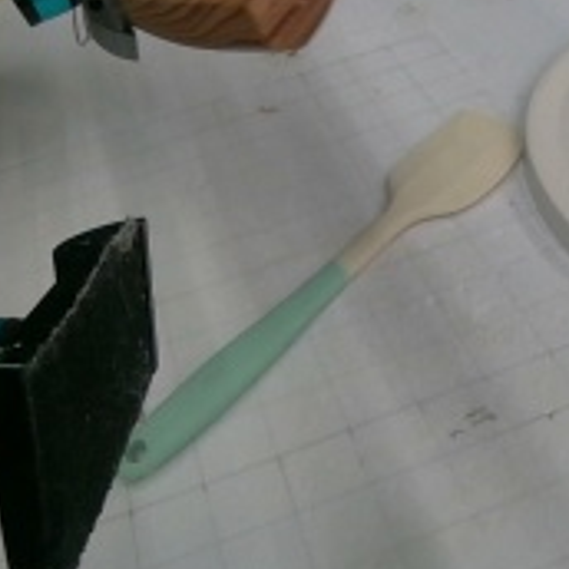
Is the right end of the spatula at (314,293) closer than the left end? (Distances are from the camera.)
no
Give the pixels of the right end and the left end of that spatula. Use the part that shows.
(502,115) and (120,477)
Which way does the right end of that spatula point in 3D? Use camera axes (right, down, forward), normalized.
(0.68, -0.62, 0.38)
